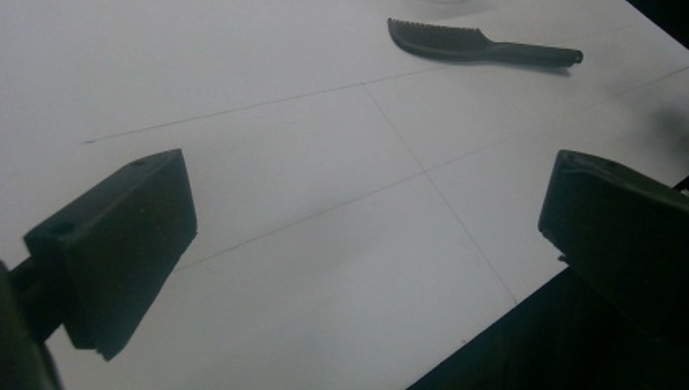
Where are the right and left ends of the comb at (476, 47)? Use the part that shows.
(580, 63) and (385, 33)
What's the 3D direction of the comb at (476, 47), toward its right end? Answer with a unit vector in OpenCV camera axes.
(0.97, 0.03, 0.23)
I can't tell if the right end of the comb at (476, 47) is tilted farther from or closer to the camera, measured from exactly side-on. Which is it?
Farther from the camera
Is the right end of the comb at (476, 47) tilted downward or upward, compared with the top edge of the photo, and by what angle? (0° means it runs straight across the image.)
Downward by 9 deg
